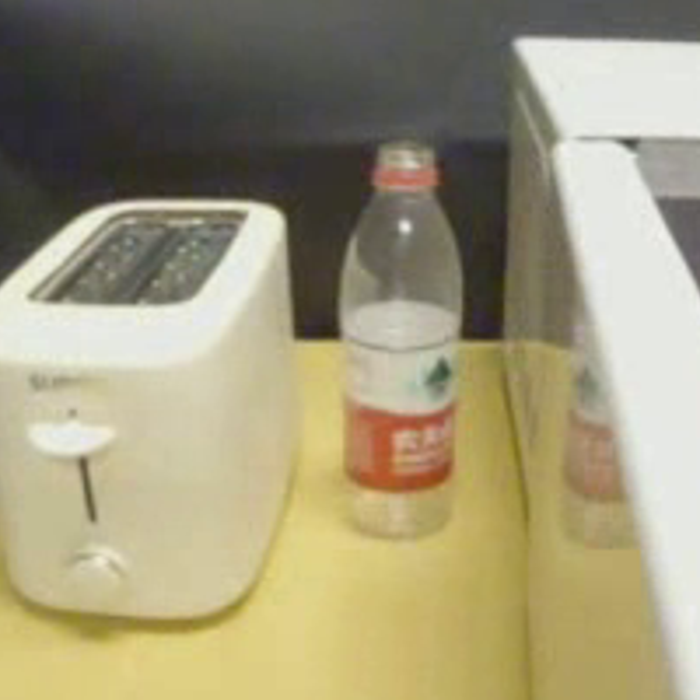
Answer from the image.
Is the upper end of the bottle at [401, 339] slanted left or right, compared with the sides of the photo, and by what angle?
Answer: 1 degree right.
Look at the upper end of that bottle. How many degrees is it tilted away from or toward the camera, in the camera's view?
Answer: 14 degrees toward.
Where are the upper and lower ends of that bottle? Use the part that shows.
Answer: [406, 141] and [398, 537]
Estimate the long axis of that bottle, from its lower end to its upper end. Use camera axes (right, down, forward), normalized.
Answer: x=0.01, y=-0.97, z=-0.24
